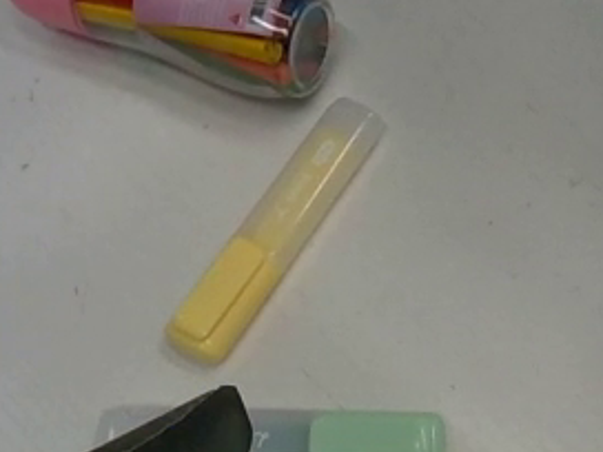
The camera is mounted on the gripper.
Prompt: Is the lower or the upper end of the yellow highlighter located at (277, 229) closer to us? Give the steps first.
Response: Ends: upper (364, 105); lower (189, 356)
Axis, lower to upper (right, down, forward): [0.51, -0.76, 0.41]
Result: Lower

